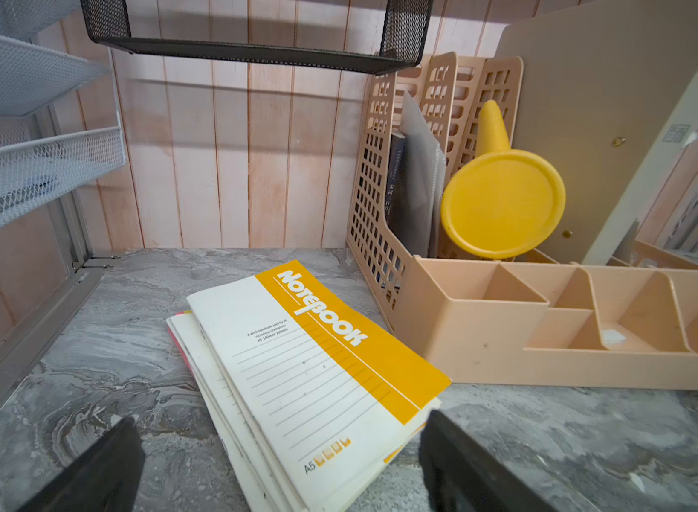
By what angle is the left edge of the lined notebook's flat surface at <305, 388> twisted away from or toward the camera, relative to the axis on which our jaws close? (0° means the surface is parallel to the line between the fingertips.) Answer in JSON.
{"direction": "toward", "degrees": 2}
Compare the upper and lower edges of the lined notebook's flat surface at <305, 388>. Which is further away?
upper
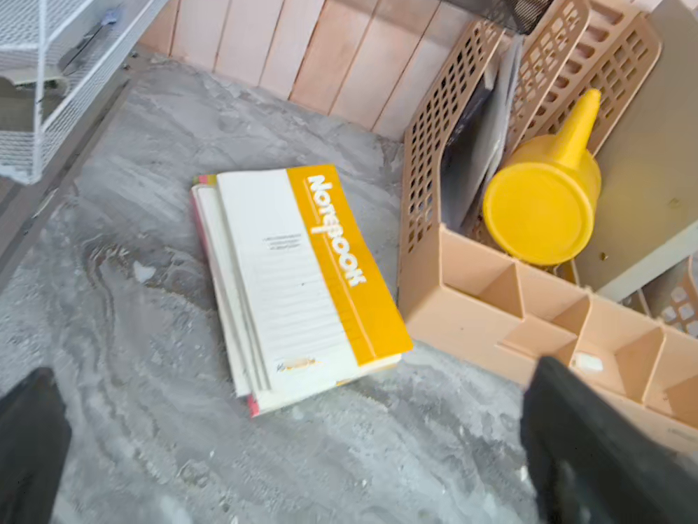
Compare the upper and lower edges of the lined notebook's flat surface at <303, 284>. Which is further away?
upper
